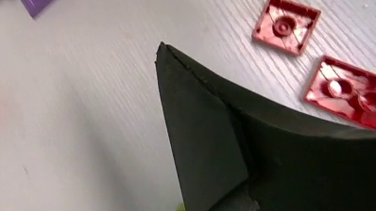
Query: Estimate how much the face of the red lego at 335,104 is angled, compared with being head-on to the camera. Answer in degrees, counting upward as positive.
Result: -8
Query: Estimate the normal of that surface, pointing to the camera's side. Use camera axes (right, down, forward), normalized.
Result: (-0.33, 0.16, -0.93)
